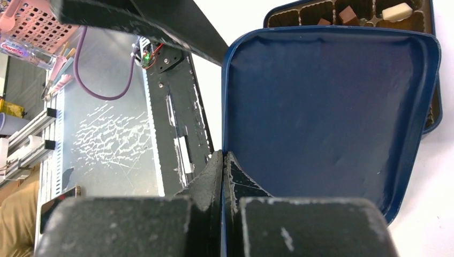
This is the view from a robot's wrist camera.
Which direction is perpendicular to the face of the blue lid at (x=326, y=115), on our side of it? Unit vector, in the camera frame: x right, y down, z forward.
[0.32, 0.29, -0.90]
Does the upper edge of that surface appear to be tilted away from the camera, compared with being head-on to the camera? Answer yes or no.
no
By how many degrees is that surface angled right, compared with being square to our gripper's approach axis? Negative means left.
22
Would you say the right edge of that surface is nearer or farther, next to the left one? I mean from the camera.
farther
